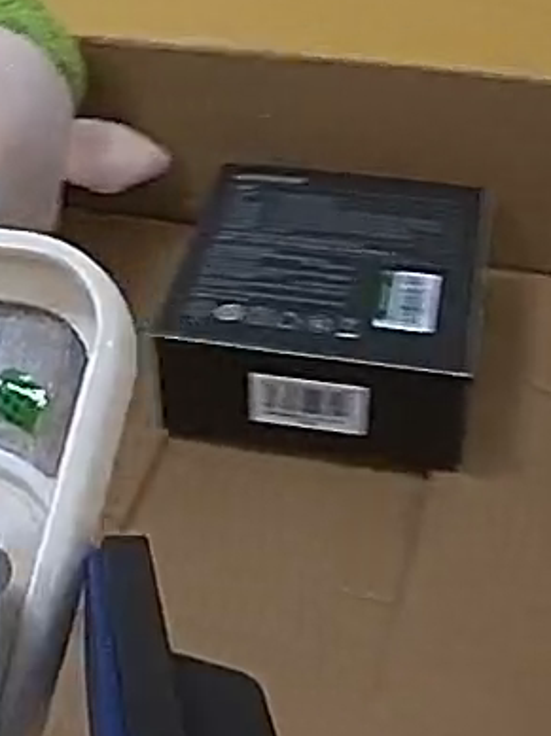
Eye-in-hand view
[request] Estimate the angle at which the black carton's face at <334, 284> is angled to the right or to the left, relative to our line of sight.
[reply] 3 deg to the right
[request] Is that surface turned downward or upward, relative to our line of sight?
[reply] upward
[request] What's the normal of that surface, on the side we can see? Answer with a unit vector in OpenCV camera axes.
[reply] (0.00, -0.72, -0.69)
